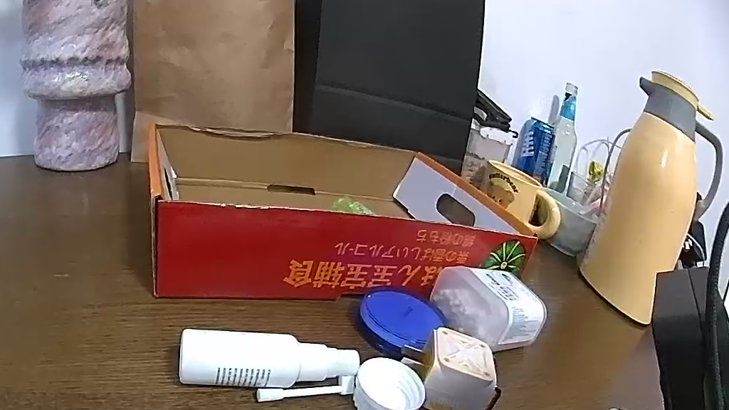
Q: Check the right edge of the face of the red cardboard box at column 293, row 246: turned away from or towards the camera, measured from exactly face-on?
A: away from the camera
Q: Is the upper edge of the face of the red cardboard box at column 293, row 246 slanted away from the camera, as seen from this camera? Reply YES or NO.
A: NO
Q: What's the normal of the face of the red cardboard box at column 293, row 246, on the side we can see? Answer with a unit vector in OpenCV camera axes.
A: (0.41, 0.44, -0.80)
